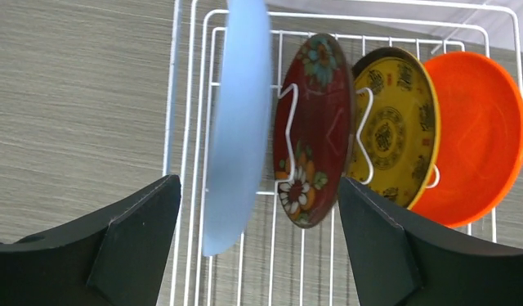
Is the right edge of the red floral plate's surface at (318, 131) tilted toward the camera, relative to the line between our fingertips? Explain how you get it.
Normal (right, down, forward): (-0.93, -0.07, -0.36)
Line between the fingertips: (1.00, 0.01, 0.00)
Result: yes

